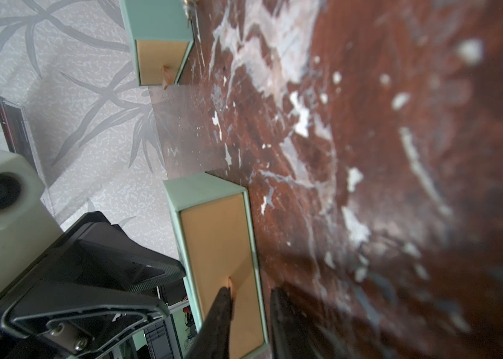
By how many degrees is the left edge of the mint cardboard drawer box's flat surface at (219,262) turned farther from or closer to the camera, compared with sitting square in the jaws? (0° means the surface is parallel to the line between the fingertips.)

closer to the camera by 26°

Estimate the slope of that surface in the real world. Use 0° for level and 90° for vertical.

89°

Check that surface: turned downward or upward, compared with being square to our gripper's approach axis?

upward

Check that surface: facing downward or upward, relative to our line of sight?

downward

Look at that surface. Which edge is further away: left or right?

the right edge

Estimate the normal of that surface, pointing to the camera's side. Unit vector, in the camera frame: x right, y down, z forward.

(0.44, 0.10, -0.89)

